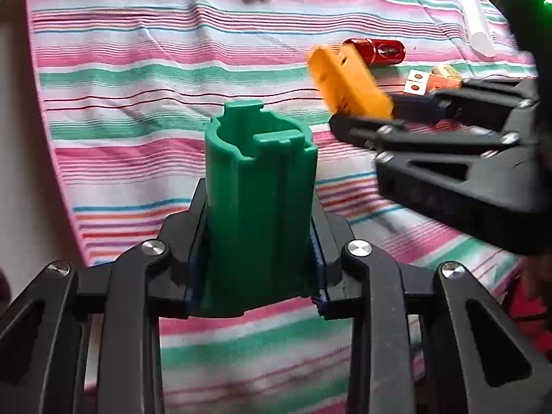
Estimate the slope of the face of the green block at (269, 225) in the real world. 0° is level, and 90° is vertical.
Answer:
49 degrees
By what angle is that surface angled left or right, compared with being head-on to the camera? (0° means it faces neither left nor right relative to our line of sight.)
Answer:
right by 17 degrees
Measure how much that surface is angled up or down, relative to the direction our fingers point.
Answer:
up by 4 degrees
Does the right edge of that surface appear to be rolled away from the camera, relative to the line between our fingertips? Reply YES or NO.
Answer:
YES
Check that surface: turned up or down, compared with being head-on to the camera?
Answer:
down
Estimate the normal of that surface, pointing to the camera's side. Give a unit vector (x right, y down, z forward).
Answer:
[0.26, 0.50, -0.83]
